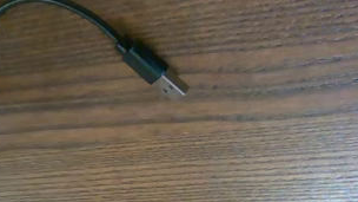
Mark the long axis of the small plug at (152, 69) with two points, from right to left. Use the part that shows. (184, 96) and (120, 41)
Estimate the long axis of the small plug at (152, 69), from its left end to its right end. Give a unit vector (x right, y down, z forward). [0.74, 0.64, 0.22]
